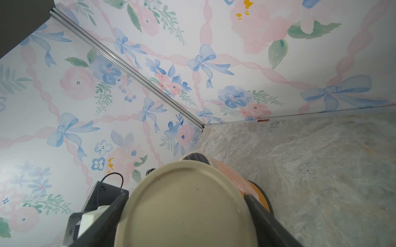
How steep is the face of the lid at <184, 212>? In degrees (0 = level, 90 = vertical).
50°

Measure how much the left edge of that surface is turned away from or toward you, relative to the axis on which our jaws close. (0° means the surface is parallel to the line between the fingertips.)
away by 3°

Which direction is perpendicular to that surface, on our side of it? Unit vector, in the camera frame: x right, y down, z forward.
(0.00, -0.44, -0.90)

